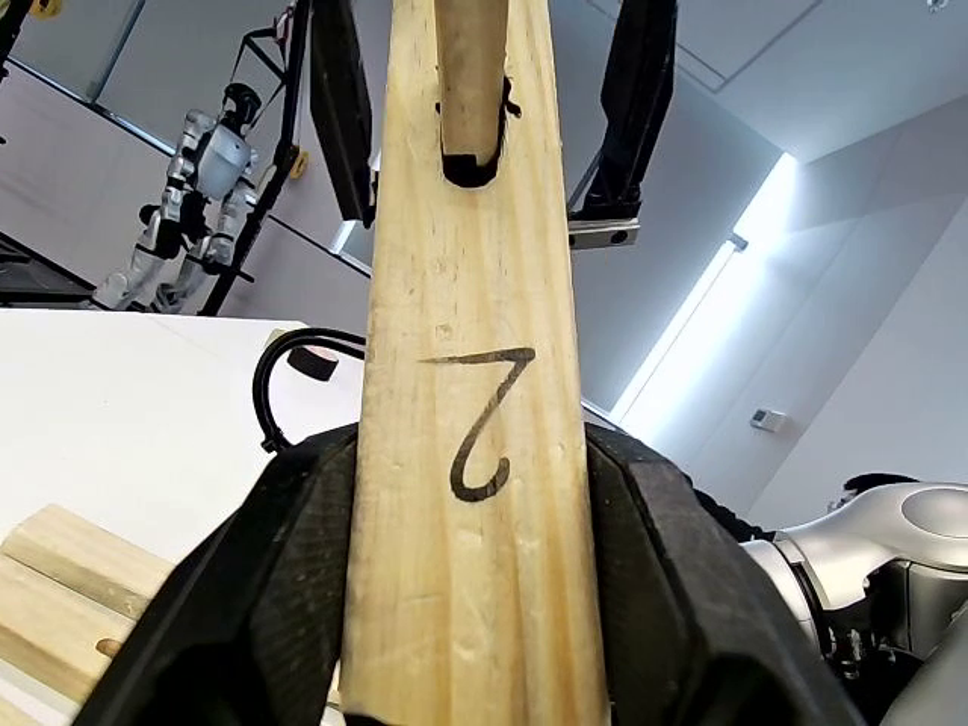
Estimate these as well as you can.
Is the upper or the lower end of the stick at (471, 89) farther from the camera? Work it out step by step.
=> Ends: upper (471, 0); lower (470, 165)
Axis, lower to upper (right, down, forward): (0.03, -0.54, -0.84)
Result: The lower end
